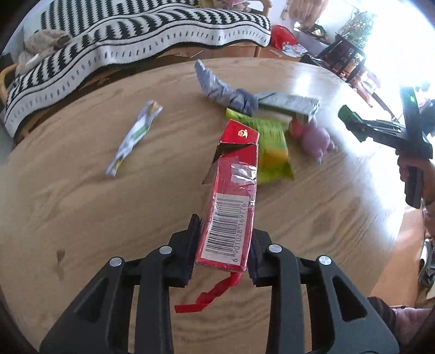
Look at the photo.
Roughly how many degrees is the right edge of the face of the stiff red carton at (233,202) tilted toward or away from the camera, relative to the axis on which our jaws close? 5 degrees toward
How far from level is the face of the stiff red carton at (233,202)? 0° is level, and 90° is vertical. 13 degrees
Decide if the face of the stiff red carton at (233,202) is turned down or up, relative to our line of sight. up
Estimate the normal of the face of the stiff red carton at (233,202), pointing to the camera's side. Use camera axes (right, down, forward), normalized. x=-0.07, y=-0.54, z=-0.84
